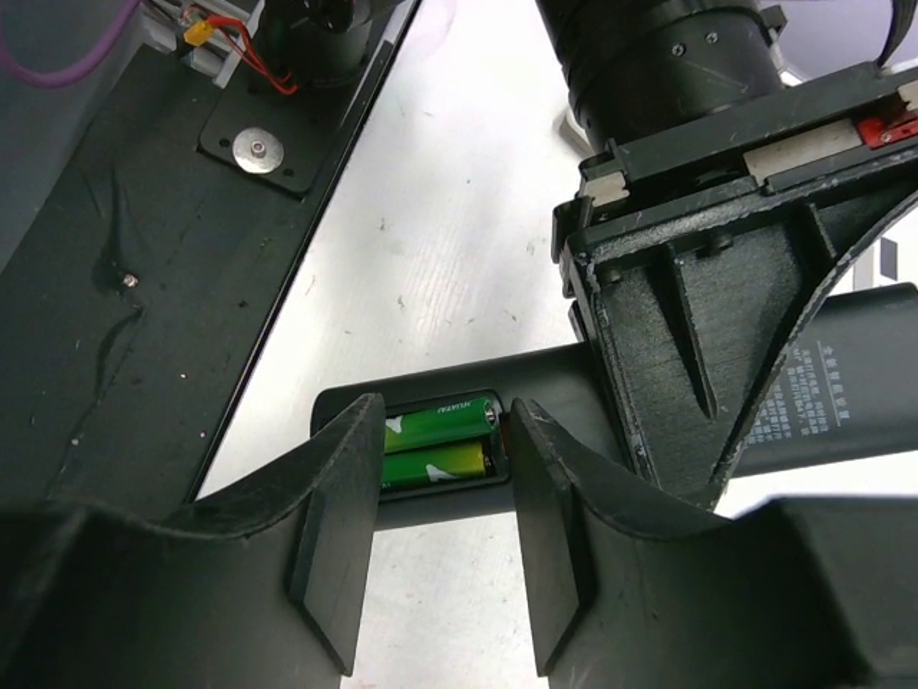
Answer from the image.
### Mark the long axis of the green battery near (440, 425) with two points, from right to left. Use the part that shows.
(497, 415) and (382, 435)

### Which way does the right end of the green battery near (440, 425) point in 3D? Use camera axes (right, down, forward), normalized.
x=0.97, y=-0.19, z=-0.15

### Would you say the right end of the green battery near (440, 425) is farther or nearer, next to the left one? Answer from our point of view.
Nearer

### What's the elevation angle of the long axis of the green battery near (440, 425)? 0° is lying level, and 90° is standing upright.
29°

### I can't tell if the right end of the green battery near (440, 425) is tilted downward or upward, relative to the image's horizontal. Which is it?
Upward

